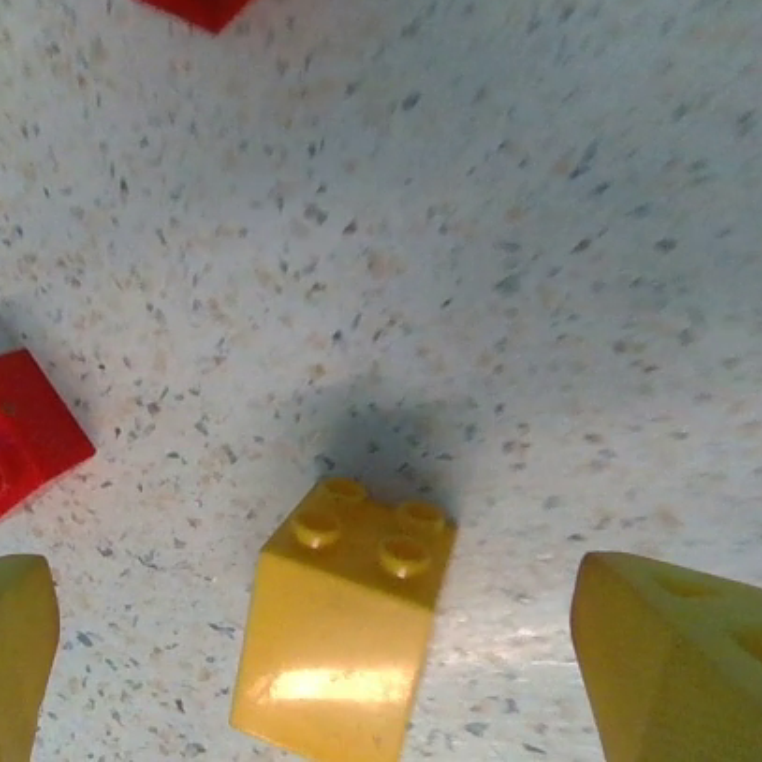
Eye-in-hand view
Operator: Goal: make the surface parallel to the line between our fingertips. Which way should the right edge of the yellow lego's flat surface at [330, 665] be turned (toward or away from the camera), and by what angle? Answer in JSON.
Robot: {"turn": "away", "degrees": 18}
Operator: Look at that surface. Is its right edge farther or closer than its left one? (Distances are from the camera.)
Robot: closer
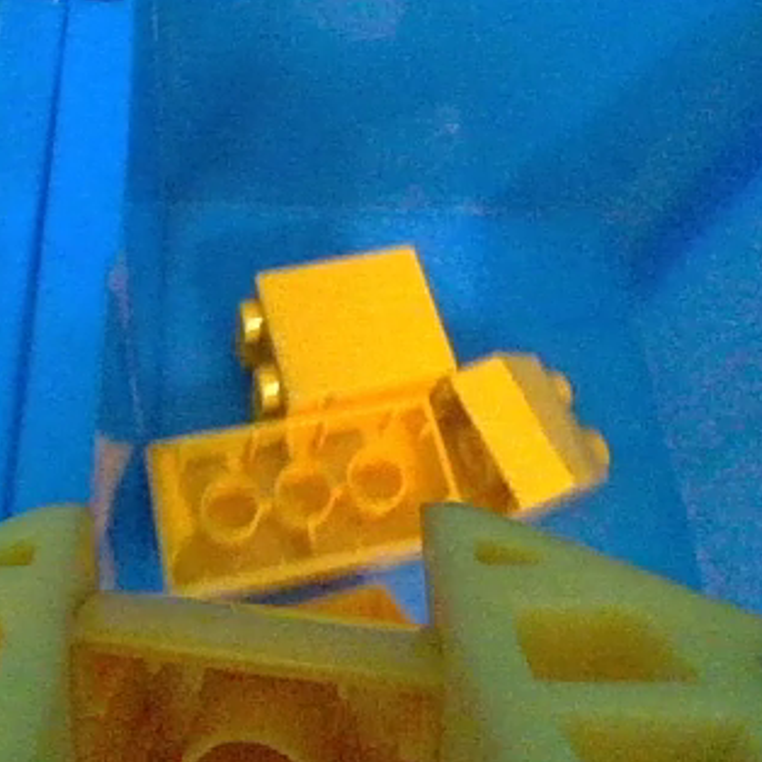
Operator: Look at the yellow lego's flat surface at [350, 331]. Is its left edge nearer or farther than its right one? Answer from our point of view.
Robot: nearer
